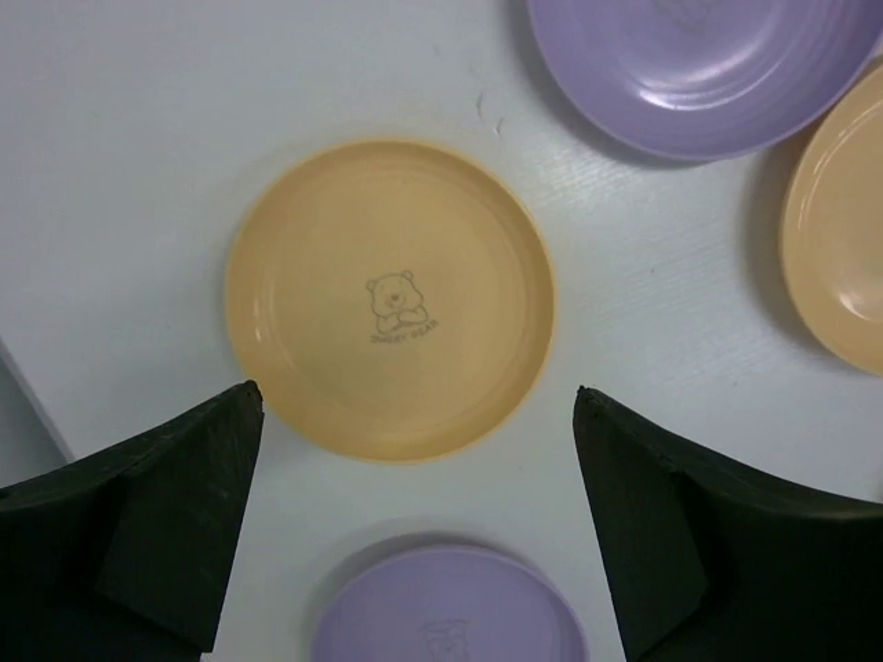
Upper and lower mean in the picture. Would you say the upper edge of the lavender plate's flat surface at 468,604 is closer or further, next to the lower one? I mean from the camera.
closer
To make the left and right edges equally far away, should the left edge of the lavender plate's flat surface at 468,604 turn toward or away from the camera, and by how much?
turn it 3 degrees away from the camera
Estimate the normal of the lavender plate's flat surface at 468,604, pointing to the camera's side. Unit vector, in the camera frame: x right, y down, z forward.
[0.00, 0.27, -0.96]
